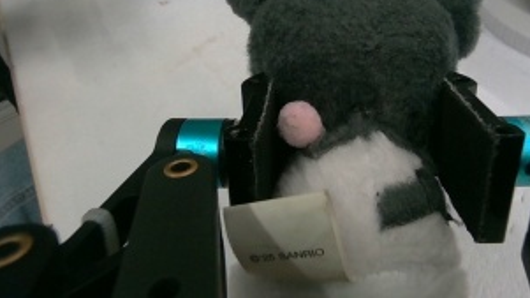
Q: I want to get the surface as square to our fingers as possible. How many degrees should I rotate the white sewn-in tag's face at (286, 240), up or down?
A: turn it 3° down
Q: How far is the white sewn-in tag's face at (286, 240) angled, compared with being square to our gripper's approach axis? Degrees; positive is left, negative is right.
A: 12
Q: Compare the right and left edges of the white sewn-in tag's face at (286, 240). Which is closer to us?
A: the right edge
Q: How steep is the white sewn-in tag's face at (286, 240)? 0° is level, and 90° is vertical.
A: 56°
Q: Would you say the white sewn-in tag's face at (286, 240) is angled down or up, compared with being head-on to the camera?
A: down
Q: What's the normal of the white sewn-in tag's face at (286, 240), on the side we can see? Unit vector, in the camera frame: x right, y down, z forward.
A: (-0.32, 0.40, -0.86)
